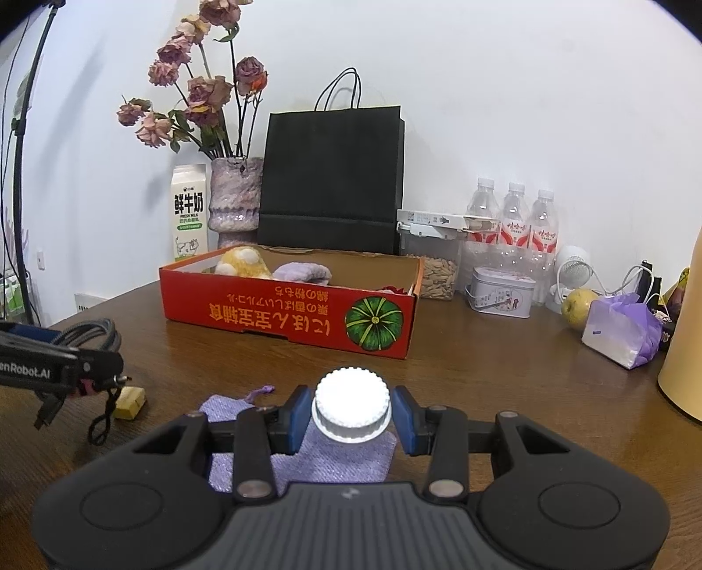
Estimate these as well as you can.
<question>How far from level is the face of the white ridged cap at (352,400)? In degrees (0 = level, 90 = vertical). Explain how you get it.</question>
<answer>Normal (right, down, forward): (-0.01, -0.82, -0.57)
Up: (0.06, -0.96, -0.26)
Result: 20°</answer>
